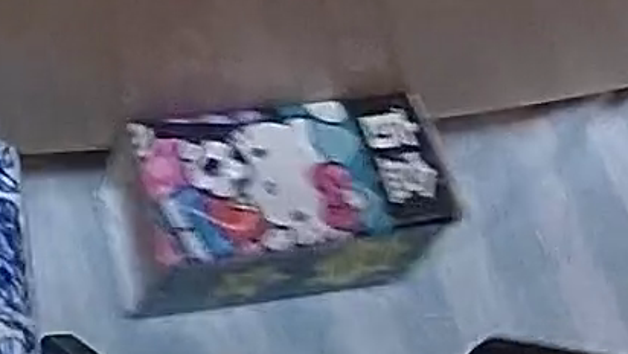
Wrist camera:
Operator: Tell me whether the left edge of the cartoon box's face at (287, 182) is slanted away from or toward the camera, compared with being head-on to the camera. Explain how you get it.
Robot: Normal (right, down, forward): (0.35, -0.49, -0.80)
Result: Toward.
